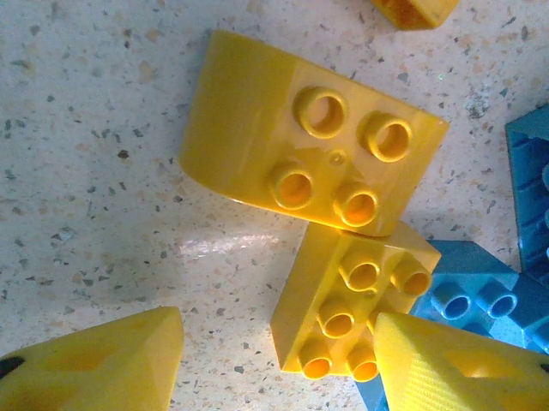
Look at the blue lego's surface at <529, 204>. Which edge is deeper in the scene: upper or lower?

Lower.

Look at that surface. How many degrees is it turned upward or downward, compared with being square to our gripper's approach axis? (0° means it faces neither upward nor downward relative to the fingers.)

5° down.

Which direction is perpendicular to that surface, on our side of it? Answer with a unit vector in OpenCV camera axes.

x=-0.08, y=0.53, z=-0.84

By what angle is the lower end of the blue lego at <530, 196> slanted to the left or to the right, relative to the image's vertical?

4° right.

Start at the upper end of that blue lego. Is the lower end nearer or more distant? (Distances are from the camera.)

More distant.

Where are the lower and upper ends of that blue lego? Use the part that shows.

<536, 284> and <524, 108>

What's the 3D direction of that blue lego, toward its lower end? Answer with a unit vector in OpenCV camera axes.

x=0.43, y=0.76, z=0.49

